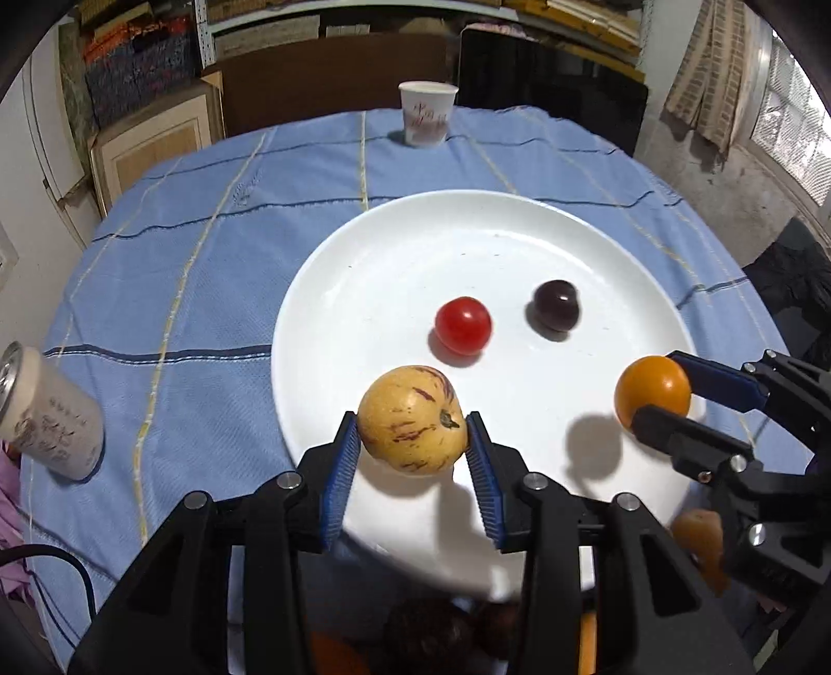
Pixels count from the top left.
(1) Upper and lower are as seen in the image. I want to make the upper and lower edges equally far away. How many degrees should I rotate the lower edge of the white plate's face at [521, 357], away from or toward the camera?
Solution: turn it 32 degrees away from the camera
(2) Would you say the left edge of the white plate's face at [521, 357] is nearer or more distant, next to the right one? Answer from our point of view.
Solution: nearer
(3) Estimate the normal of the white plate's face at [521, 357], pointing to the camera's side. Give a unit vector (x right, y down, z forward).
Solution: (0.07, -0.55, -0.83)
